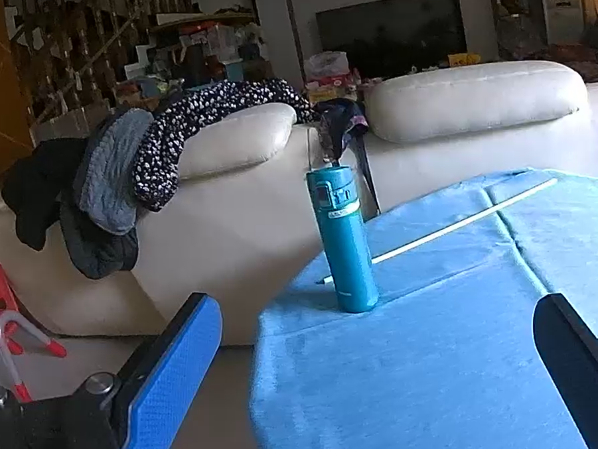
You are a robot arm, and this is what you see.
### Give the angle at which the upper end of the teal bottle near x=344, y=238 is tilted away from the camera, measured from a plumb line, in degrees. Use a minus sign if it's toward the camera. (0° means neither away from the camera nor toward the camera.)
0

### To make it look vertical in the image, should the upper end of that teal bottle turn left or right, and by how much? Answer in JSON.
{"turn": "right", "degrees": 13}

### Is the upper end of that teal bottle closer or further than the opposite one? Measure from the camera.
Closer

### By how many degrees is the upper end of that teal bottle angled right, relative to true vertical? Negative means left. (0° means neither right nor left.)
0

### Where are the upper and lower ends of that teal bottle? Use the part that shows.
x=327, y=164 and x=362, y=312

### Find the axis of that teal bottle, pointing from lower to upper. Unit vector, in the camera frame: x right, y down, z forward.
[-0.24, -0.87, -0.42]

